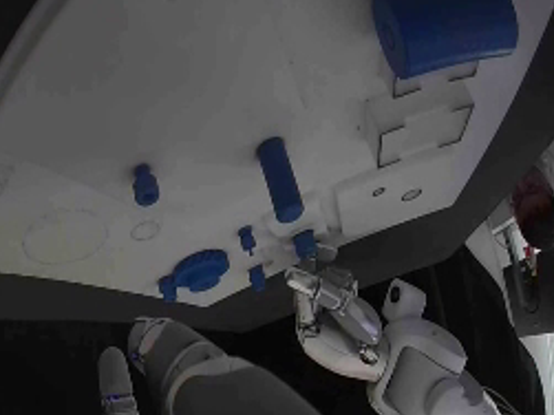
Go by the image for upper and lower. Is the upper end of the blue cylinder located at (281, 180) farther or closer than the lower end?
farther

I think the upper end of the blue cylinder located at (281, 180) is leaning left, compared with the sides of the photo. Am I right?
yes

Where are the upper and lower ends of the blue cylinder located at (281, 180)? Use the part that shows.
(267, 139) and (293, 221)

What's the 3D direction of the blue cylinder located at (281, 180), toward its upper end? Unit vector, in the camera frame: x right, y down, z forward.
(-0.30, -0.88, 0.36)

